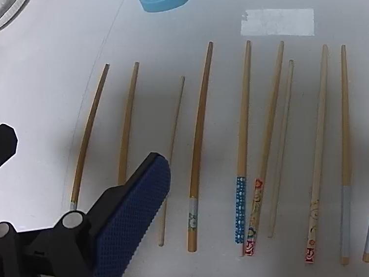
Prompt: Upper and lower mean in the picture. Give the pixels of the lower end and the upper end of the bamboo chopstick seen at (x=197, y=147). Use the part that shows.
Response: (x=191, y=251) and (x=211, y=41)

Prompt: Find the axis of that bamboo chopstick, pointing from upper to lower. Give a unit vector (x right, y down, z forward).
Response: (-0.13, 0.95, -0.29)

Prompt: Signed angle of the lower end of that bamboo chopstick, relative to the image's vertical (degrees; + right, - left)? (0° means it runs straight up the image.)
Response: -5

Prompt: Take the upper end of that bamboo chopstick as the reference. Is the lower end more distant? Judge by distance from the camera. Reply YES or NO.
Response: NO

